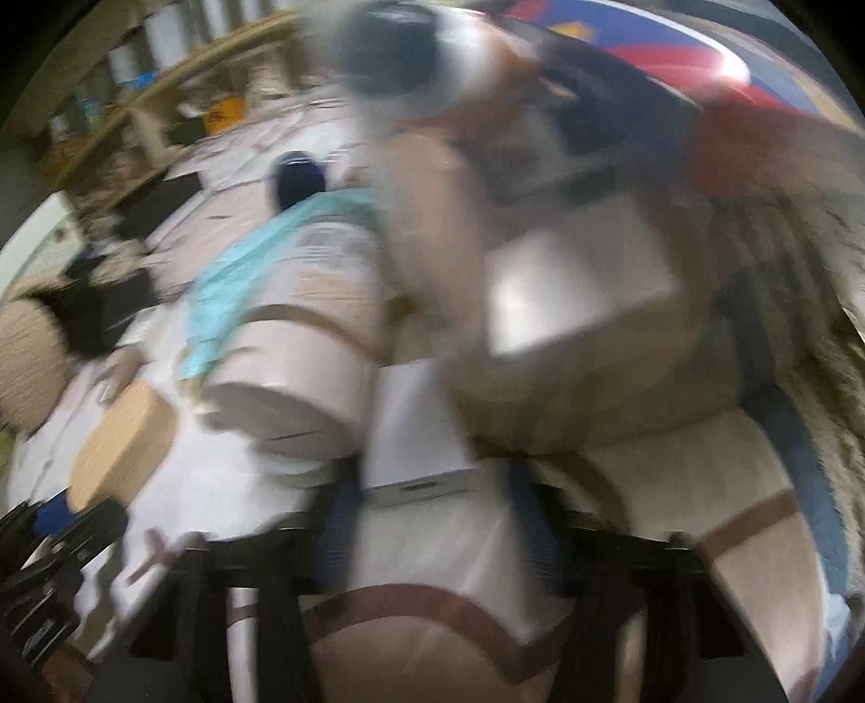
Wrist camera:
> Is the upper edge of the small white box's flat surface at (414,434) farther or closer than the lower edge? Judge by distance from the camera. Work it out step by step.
Normal (right, down, forward): x=-0.06, y=-0.70, z=-0.72
Result: farther
